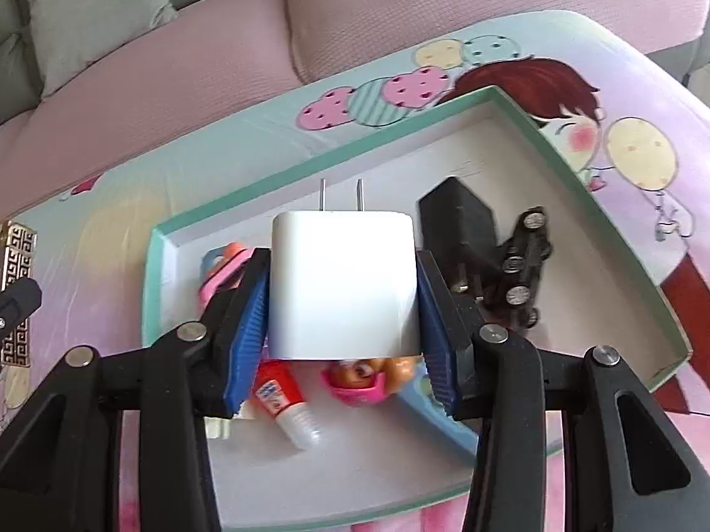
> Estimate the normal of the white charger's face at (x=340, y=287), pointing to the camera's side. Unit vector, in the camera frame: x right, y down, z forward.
[0.04, -0.17, -0.98]
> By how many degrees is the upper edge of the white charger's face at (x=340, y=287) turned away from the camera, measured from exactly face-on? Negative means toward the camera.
7
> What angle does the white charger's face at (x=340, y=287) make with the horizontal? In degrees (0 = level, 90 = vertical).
25 degrees
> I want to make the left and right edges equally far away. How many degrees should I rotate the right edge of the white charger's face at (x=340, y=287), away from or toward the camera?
0 degrees
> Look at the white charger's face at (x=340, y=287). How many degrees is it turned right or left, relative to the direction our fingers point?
0 degrees
